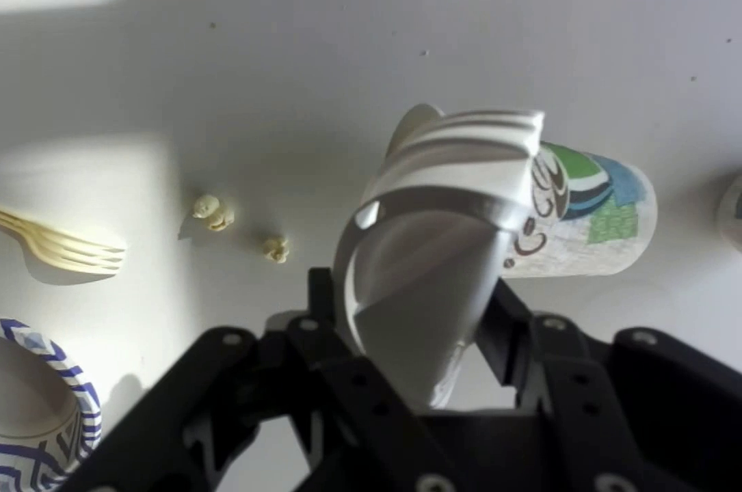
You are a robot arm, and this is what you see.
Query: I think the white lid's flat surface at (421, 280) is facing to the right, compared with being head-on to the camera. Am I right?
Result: No
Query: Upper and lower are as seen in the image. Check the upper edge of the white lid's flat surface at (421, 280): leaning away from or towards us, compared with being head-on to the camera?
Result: Towards
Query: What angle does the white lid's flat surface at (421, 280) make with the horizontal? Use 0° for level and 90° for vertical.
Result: 23°
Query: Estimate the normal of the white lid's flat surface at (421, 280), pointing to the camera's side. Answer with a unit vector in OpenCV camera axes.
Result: x=-0.26, y=0.28, z=-0.92
